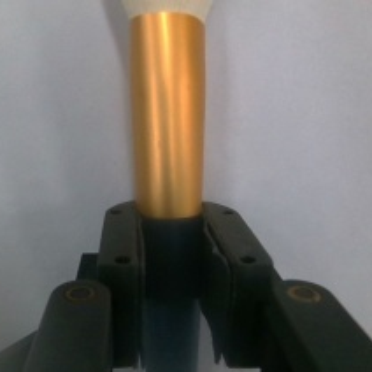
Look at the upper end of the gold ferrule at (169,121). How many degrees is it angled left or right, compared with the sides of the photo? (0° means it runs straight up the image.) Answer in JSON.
{"direction": "none", "degrees": 0}
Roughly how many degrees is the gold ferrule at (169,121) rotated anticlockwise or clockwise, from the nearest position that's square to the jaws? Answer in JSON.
{"direction": "anticlockwise", "degrees": 1}
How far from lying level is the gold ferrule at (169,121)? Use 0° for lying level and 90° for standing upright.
1°.
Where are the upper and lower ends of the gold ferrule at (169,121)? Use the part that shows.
(168,13) and (169,218)
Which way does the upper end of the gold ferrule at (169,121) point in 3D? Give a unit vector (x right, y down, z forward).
[0.00, -1.00, -0.08]
